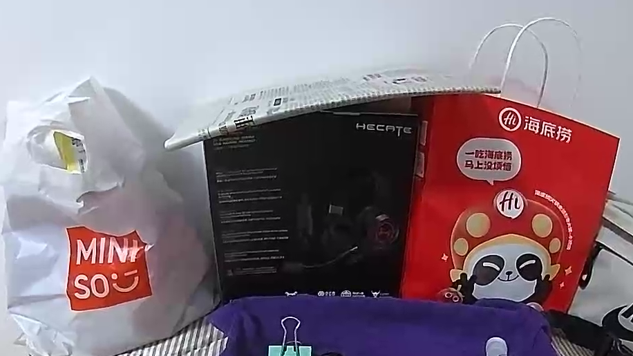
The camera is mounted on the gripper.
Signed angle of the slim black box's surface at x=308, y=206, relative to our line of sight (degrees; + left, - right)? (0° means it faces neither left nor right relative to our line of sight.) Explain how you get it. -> Normal (right, down, forward): x=0.08, y=0.22, z=-0.97
Result: -4
